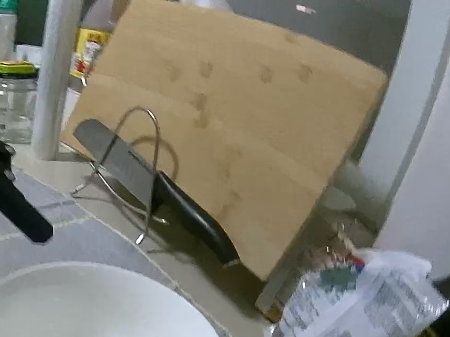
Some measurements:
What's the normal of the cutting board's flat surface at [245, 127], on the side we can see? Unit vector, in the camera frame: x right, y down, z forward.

(-0.41, -0.26, -0.87)

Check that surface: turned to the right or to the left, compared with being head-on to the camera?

to the left

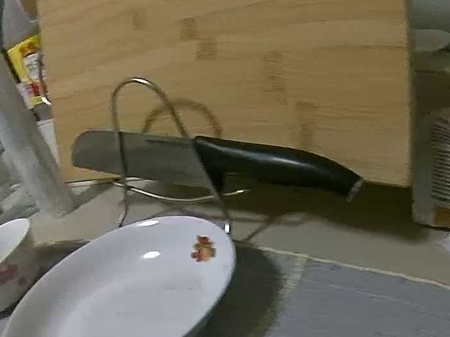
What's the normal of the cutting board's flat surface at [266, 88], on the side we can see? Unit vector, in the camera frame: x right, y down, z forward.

(-0.57, 0.14, -0.81)

